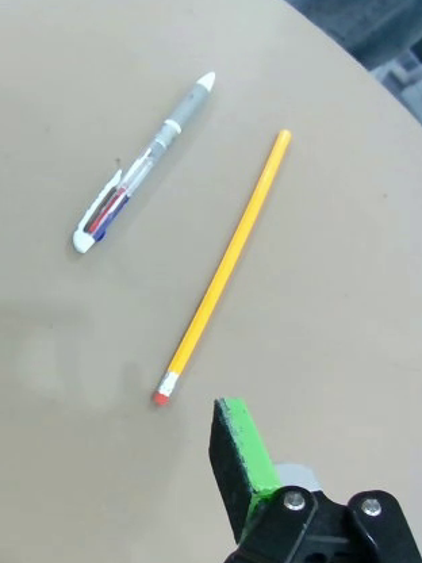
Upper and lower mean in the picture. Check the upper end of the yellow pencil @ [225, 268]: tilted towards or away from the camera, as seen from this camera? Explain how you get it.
Ends: upper [286, 130]; lower [157, 403]
Axis, lower to upper (right, down, forward): (0.42, -0.84, 0.35)
Result: away

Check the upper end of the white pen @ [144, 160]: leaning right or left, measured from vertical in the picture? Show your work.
Ends: upper [216, 75]; lower [74, 247]
Result: right

